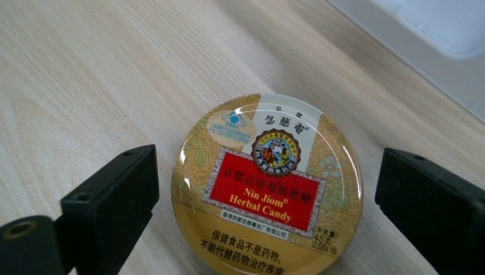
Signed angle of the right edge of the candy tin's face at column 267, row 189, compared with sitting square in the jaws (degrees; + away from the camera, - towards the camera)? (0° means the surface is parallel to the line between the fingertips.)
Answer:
-1
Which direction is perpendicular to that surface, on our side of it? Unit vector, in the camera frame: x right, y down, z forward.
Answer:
(-0.01, -0.26, -0.97)
